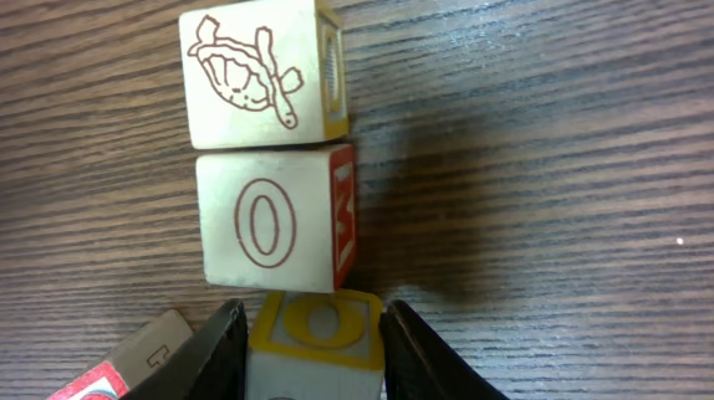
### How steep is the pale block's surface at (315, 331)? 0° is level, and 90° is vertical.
77 degrees

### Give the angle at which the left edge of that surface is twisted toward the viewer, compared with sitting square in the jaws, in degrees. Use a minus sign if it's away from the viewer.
1

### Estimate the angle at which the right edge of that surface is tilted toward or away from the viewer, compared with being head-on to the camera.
3 degrees away from the viewer

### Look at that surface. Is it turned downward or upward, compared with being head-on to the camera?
upward

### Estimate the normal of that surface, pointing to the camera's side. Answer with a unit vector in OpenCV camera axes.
(0.07, -0.90, -0.43)

